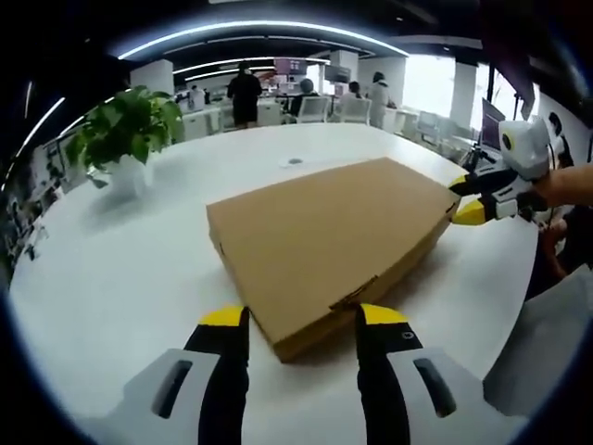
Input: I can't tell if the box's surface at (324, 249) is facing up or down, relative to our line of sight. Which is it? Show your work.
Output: Normal (right, down, forward): (0.01, -0.77, -0.64)
Result: up
